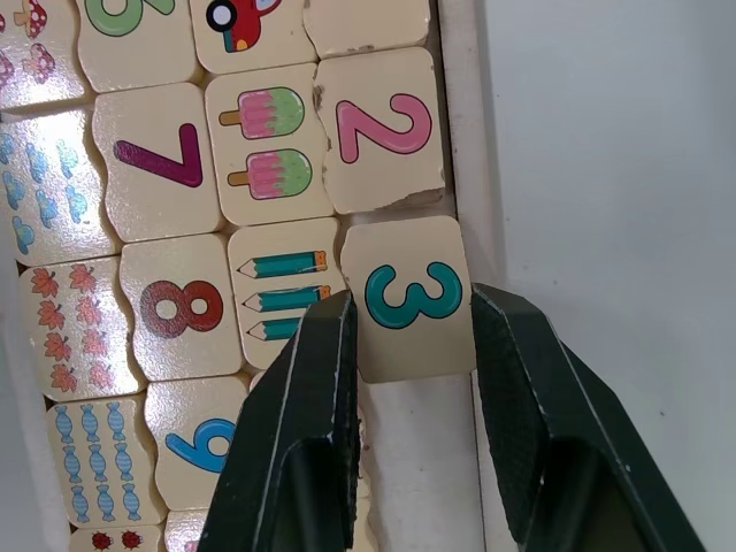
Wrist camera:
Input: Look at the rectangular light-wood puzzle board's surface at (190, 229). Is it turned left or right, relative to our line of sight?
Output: Left
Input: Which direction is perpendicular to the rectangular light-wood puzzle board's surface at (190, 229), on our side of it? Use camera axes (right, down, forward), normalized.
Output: x=-0.07, y=0.15, z=-0.99
